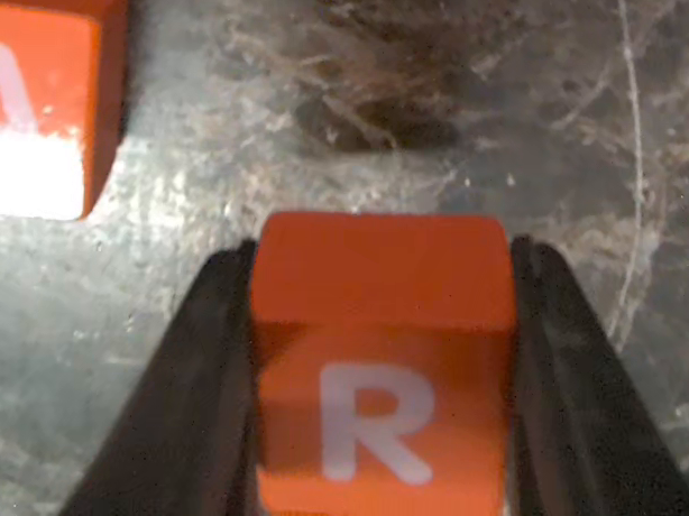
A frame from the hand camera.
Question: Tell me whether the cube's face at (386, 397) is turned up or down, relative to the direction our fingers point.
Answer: up

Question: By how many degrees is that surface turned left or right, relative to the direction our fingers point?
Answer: 0°

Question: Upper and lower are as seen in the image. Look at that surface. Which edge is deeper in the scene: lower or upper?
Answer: lower

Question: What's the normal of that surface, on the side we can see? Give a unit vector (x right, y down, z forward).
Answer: x=-0.04, y=0.65, z=-0.76

